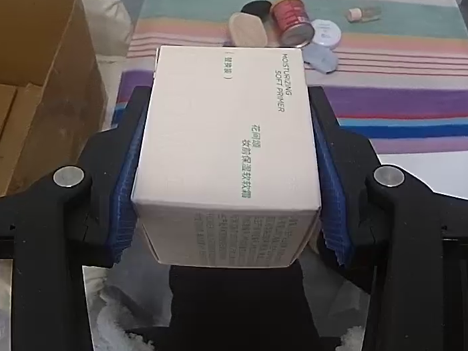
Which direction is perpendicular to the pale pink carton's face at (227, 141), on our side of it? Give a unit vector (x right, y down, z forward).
(0.03, -0.45, -0.89)

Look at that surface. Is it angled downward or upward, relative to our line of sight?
up

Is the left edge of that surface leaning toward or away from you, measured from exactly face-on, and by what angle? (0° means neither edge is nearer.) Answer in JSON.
{"direction": "toward", "degrees": 1}

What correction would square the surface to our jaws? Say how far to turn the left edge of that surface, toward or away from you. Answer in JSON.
{"turn": "none", "degrees": 0}

